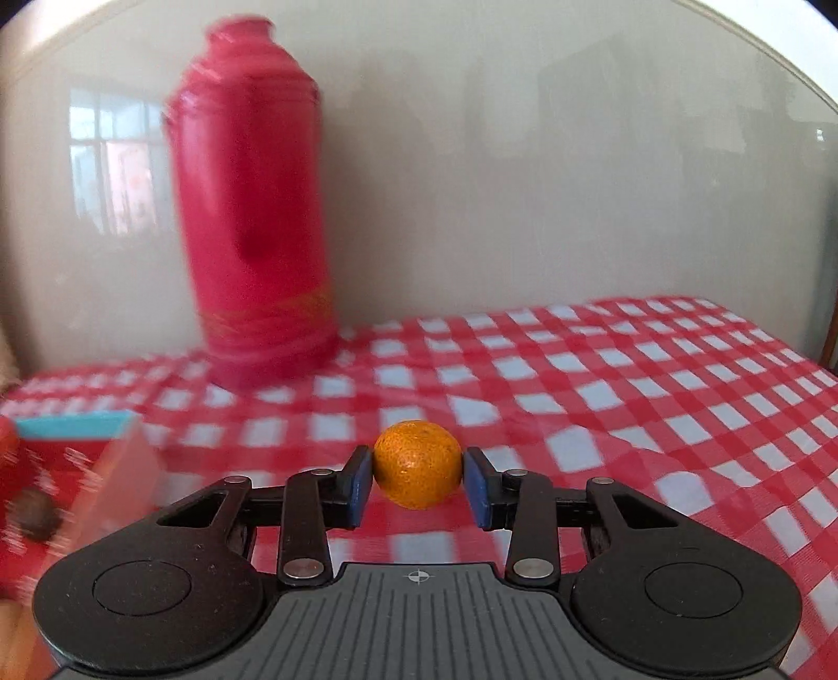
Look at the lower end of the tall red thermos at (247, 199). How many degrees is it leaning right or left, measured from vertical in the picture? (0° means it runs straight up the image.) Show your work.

Ends: lower (279, 384); upper (240, 15)
Result: 6° right

